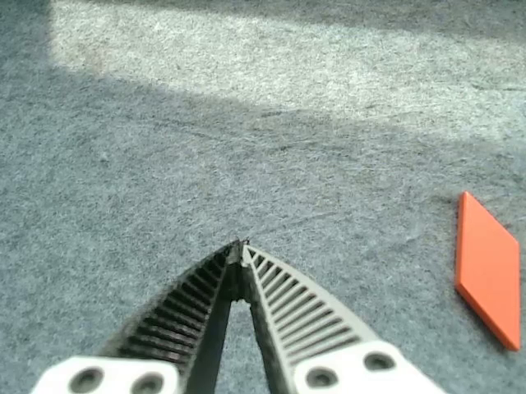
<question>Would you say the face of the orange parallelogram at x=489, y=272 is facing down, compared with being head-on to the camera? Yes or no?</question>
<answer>no</answer>
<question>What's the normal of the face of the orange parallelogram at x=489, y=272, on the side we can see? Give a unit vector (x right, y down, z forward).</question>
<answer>[-0.13, -0.39, -0.91]</answer>
